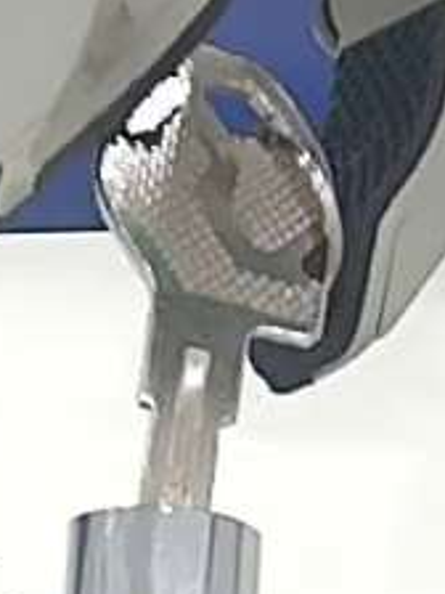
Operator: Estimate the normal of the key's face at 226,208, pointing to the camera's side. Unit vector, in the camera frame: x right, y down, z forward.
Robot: x=0.33, y=-0.16, z=-0.93
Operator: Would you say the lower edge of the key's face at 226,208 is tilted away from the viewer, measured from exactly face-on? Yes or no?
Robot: No
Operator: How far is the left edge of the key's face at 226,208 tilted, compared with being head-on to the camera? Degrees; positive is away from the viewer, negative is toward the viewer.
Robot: -20
